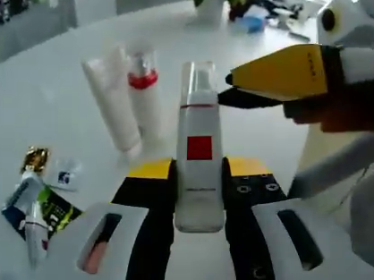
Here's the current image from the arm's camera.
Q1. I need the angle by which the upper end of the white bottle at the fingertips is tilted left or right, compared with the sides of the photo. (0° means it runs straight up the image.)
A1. 0°.

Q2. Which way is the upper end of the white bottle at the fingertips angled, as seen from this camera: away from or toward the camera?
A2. Away.

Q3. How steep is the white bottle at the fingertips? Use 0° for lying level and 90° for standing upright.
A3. 22°.

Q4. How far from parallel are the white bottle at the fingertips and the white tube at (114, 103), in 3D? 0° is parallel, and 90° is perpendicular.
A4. 65°.

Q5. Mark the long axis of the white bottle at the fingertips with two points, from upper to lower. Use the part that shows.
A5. (199, 63) and (199, 232)

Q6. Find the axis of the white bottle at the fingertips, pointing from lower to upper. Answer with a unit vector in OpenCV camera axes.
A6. x=0.02, y=-0.95, z=0.30

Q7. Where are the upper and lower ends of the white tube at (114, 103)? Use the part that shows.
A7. (101, 51) and (132, 153)

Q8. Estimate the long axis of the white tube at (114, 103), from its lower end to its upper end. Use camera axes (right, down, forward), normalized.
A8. x=-0.04, y=-0.67, z=-0.74

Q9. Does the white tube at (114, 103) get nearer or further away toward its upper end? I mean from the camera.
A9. Nearer.

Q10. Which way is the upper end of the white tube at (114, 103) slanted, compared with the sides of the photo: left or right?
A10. Left.

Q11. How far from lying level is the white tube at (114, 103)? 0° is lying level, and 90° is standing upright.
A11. 86°.

